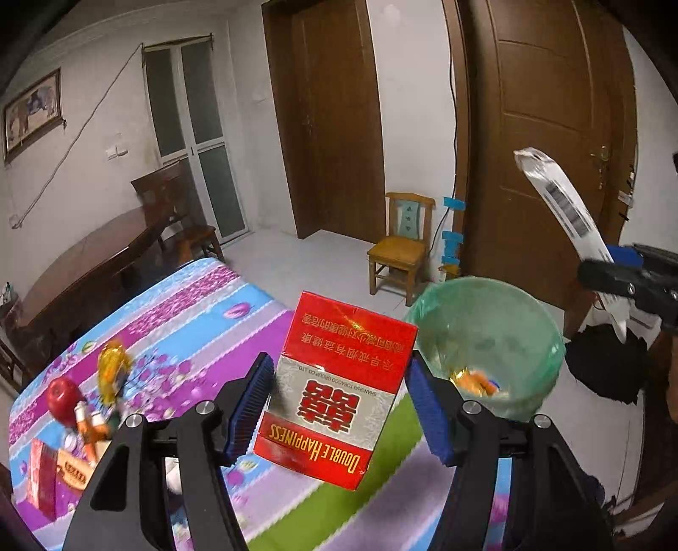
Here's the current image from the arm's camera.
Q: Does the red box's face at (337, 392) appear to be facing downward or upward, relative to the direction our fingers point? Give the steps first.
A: Normal (right, down, forward): x=-0.10, y=-0.28, z=-0.95
Fingers: x=-0.01, y=-0.22, z=0.98
Result: Up
